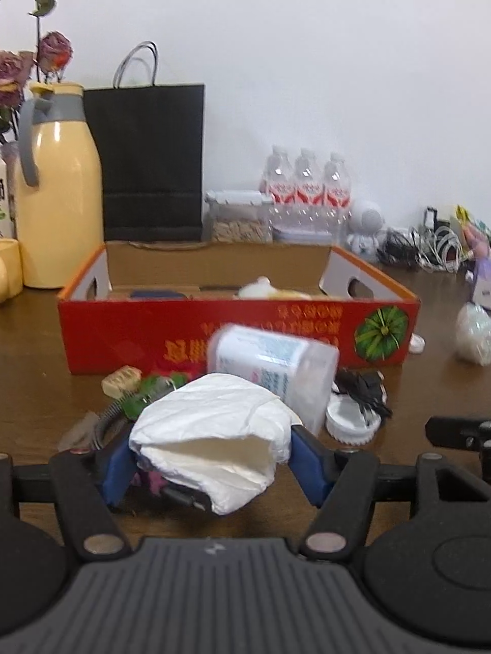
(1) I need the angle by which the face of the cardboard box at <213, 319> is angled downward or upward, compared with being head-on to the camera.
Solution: downward by 27 degrees
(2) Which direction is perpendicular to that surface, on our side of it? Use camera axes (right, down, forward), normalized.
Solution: (0.17, 0.46, -0.87)
